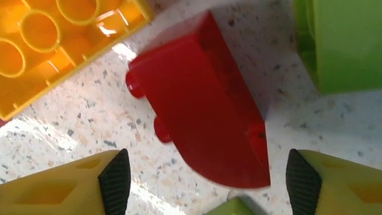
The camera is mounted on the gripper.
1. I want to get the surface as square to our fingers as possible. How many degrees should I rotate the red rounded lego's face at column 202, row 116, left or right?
Turn it 6° right.
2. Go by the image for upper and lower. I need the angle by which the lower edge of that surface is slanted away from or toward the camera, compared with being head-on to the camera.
30° away from the camera.
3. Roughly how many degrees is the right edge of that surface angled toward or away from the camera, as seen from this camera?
7° toward the camera.
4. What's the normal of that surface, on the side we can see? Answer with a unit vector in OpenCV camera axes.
[-0.14, 0.48, -0.87]
